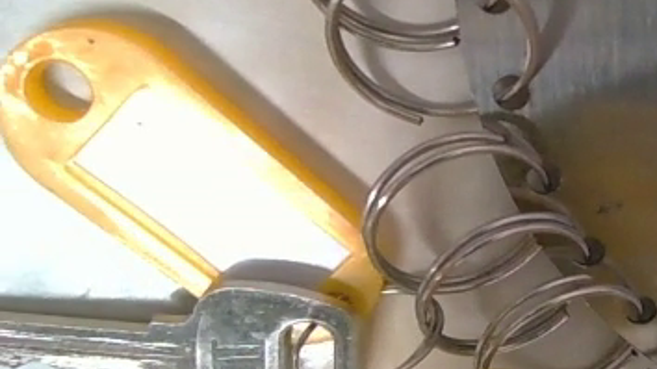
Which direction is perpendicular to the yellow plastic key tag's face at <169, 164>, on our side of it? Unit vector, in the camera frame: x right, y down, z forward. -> [-0.16, 0.43, -0.89]
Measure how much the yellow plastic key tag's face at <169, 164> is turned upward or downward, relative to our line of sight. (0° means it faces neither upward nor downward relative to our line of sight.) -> 25 degrees down
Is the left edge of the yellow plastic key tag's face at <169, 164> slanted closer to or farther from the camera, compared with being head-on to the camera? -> farther
